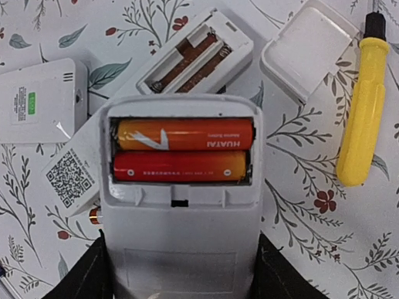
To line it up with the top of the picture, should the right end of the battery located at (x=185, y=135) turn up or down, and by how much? turn it down by 1 degree
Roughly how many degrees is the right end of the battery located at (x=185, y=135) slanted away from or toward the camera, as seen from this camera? toward the camera by 4 degrees
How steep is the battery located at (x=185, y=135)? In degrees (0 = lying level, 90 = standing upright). 8 degrees
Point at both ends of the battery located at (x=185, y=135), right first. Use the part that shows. (x=253, y=133) and (x=116, y=135)
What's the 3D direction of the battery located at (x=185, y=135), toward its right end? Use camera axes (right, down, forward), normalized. (1.00, -0.01, -0.01)
